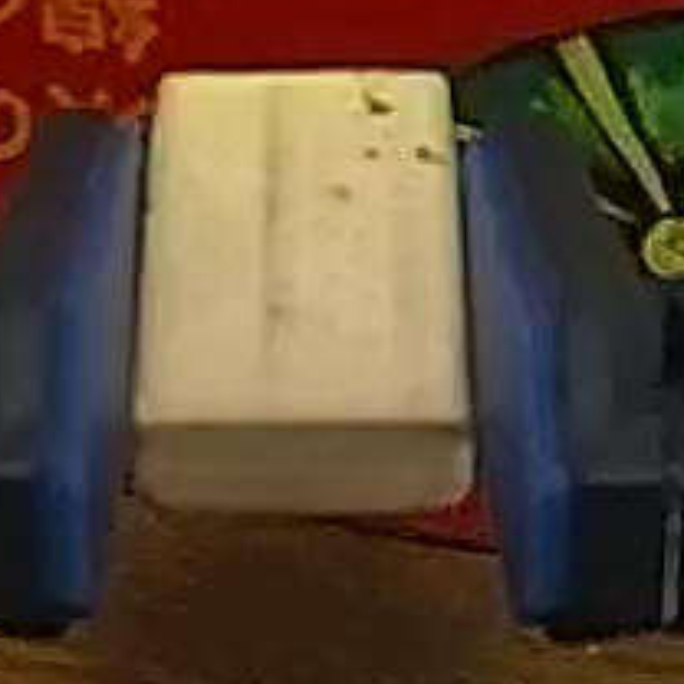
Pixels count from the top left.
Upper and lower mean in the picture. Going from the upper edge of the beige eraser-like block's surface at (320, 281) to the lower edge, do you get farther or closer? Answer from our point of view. Closer.
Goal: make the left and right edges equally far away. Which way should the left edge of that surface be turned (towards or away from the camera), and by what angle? Turn it towards the camera by 3 deg.
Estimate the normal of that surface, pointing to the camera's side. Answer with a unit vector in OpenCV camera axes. (-0.04, -0.59, -0.81)
